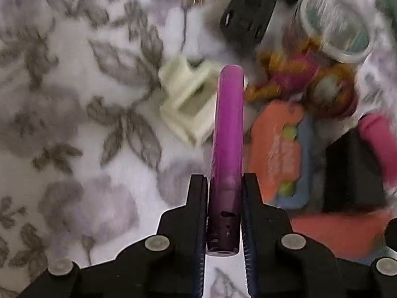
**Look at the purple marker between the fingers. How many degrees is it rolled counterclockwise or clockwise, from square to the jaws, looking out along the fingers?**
4° clockwise.

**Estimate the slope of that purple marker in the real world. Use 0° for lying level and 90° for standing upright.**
6°.

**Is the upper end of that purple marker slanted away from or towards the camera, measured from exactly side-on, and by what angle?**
7° away.

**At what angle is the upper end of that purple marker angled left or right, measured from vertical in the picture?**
3° right.

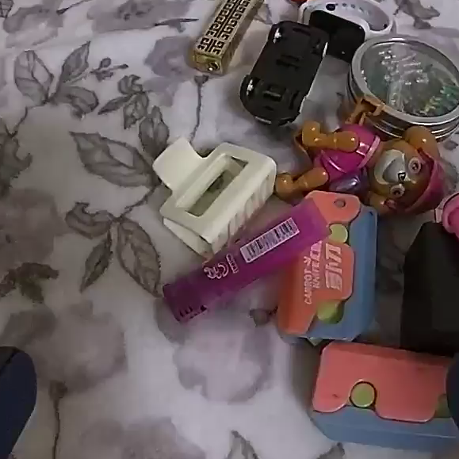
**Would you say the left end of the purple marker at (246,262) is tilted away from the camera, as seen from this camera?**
Yes.

